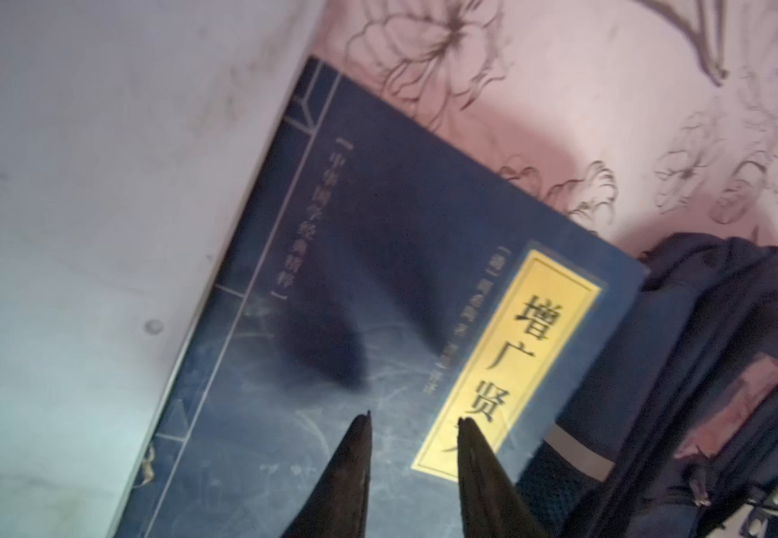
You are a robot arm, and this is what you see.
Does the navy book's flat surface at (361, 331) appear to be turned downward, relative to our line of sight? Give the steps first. Normal (right, down, forward): [0.09, 0.25, -0.96]
Result: yes
